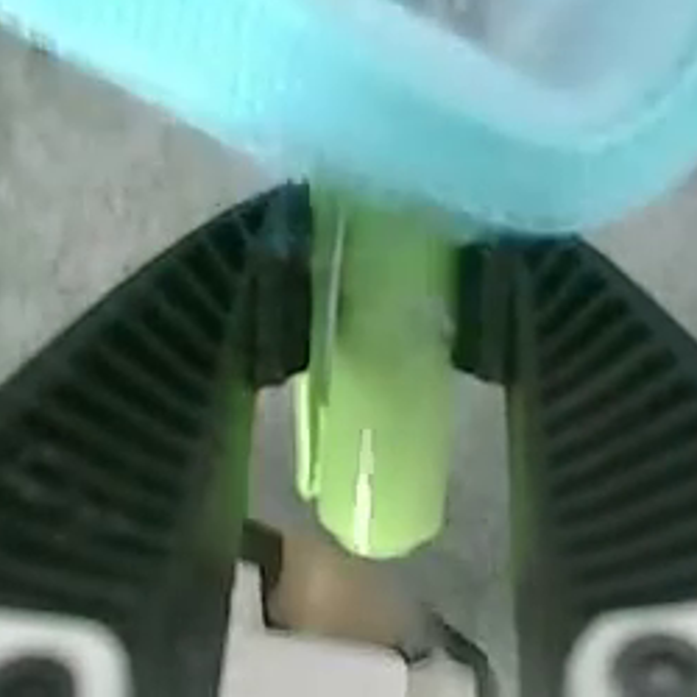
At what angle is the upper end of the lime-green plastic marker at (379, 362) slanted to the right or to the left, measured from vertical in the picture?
1° right
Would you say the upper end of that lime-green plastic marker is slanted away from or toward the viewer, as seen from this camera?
toward
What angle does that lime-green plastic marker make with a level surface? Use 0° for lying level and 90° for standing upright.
0°
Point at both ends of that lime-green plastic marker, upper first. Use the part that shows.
(382, 180) and (375, 558)
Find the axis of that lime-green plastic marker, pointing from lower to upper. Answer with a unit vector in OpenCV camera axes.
x=0.00, y=-0.78, z=-0.62
